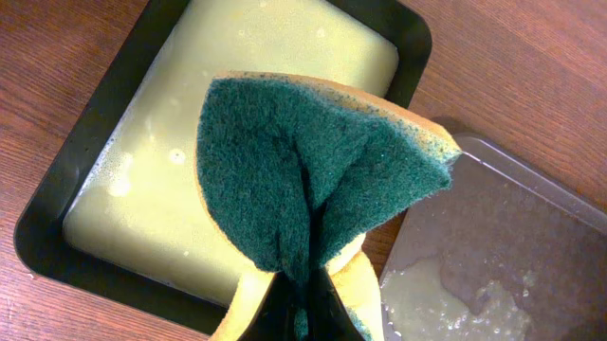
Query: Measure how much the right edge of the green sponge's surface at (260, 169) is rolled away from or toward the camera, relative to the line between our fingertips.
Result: 2° toward
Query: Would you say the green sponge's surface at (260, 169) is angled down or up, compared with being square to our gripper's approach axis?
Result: up
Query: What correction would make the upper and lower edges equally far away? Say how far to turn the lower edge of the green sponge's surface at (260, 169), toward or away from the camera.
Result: turn it 2° away from the camera
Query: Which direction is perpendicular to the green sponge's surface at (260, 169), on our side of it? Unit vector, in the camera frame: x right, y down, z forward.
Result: [-0.04, -0.03, -1.00]
